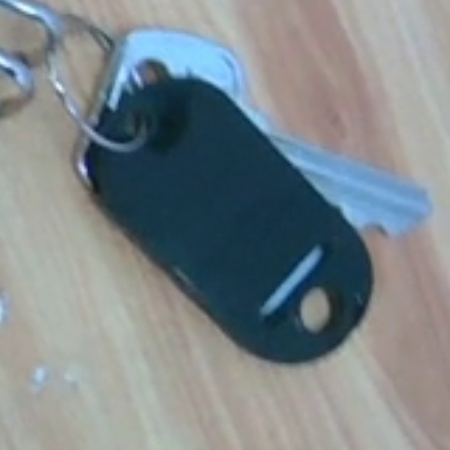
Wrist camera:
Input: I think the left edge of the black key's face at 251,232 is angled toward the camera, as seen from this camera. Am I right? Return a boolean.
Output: True
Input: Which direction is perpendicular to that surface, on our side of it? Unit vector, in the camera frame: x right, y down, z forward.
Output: x=0.63, y=0.13, z=-0.77
